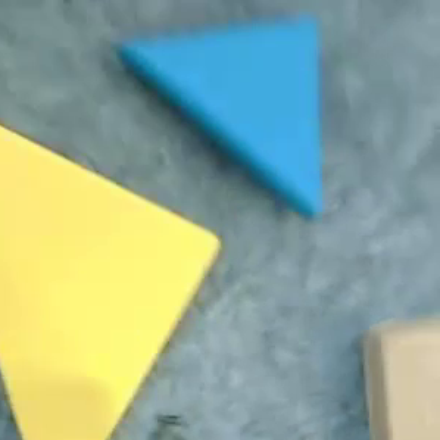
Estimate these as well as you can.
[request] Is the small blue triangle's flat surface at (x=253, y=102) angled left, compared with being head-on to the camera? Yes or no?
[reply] no
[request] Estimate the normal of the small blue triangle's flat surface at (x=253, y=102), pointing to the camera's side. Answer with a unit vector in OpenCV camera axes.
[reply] [0.21, 0.03, -0.98]
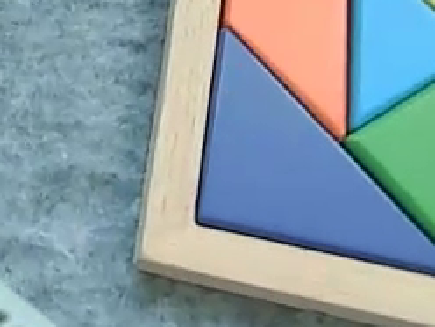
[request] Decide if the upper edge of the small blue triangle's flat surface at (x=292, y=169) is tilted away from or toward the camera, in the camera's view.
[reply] away
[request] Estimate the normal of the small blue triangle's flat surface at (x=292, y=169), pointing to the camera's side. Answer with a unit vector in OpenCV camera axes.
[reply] [0.24, -0.37, -0.90]
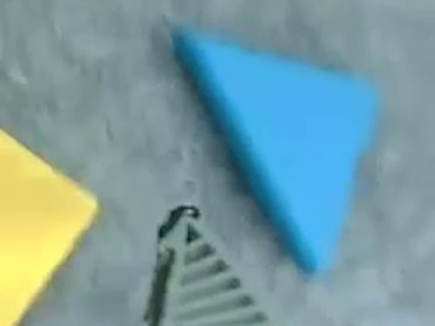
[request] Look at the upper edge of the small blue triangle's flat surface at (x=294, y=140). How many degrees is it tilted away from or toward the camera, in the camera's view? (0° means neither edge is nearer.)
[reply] toward by 2°
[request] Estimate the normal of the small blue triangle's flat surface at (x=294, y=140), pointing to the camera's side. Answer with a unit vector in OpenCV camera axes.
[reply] [0.34, 0.06, -0.94]
